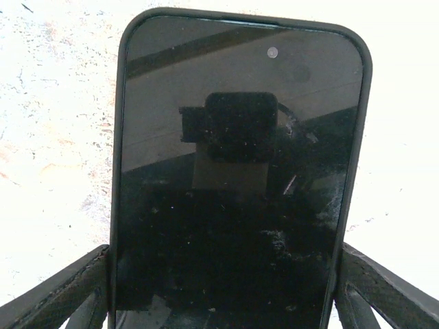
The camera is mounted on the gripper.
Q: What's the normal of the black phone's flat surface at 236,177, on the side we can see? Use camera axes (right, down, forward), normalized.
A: x=0.00, y=0.13, z=-0.99
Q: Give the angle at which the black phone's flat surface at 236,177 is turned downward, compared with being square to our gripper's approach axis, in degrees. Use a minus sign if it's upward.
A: -20
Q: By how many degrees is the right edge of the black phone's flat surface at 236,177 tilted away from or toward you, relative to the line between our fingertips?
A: 1° away
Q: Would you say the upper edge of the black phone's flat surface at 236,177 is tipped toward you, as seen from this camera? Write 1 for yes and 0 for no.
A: 1
